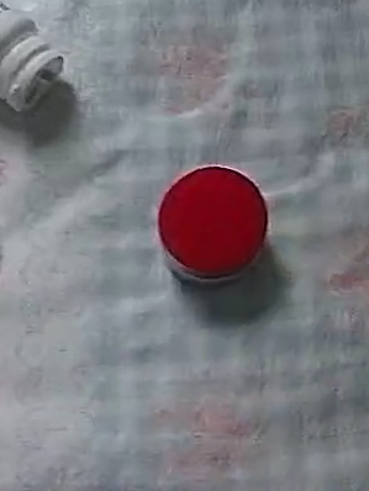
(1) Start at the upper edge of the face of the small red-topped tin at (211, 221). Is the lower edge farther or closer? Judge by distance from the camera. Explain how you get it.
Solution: Normal (right, down, forward): x=-0.02, y=-0.18, z=-0.98
Result: closer
